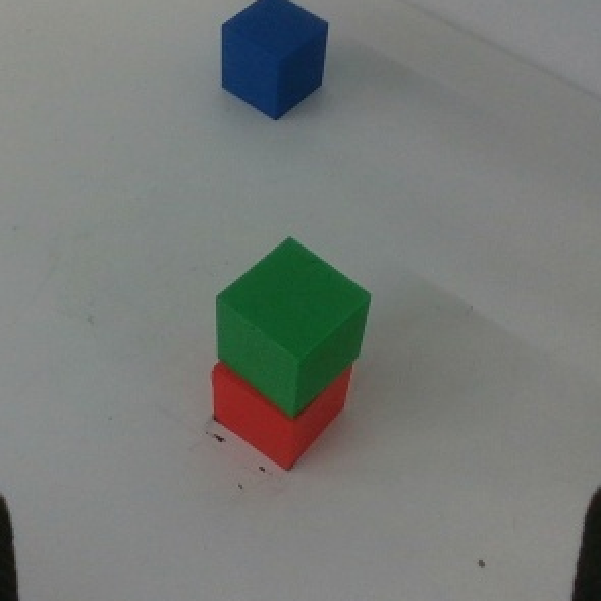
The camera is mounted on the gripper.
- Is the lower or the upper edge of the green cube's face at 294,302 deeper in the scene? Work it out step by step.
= Normal (right, down, forward): (0.10, -0.57, -0.81)
Result: upper
